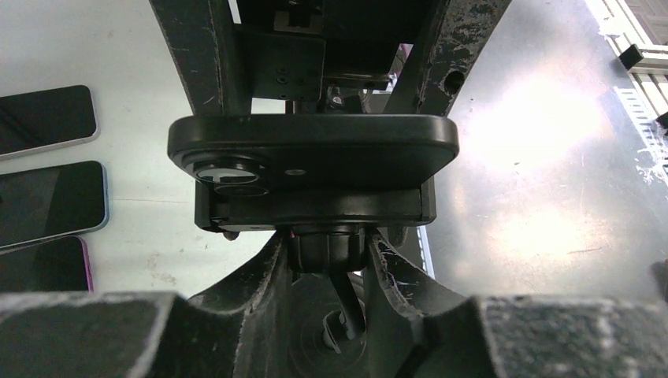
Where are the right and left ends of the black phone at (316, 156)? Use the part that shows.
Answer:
(458, 154) and (168, 159)
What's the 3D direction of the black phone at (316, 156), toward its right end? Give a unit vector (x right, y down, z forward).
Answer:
x=1.00, y=-0.02, z=0.03
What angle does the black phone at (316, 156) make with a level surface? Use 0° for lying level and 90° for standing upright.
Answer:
7 deg.
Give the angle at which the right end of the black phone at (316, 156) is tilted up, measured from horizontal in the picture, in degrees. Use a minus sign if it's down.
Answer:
1
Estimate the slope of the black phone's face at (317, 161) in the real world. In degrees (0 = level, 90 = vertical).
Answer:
81 deg.
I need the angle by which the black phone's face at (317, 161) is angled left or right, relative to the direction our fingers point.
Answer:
Right by 1 deg.
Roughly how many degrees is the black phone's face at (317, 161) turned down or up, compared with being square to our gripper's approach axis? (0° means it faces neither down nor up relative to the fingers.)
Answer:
Down by 22 deg.
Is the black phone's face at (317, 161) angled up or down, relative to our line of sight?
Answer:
Down.
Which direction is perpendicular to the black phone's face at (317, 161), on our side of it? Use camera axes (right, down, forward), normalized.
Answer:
x=0.02, y=0.95, z=-0.30
